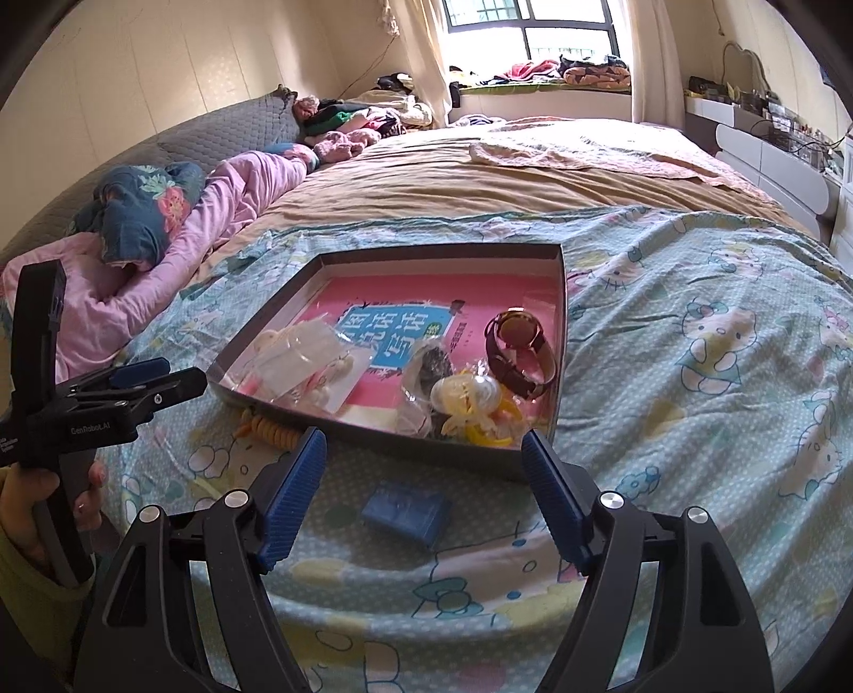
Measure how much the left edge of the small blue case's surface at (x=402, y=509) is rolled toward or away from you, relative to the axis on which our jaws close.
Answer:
Away from me by 13°
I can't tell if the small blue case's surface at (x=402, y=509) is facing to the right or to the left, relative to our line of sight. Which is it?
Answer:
To the left
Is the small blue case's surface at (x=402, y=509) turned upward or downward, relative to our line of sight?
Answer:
Upward
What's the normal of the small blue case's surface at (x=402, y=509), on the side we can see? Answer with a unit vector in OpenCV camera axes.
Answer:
x=-0.21, y=-0.77, z=-0.60
